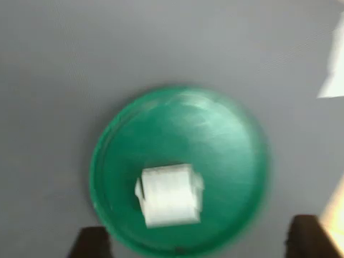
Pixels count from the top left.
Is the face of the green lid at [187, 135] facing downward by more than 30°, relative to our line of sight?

No.

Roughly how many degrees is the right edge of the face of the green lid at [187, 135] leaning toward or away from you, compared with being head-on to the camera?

6° away.

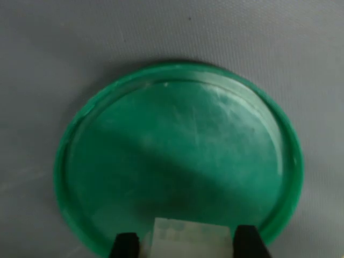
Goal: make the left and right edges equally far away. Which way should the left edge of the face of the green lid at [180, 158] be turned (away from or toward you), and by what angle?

Turn it 3° away from me.

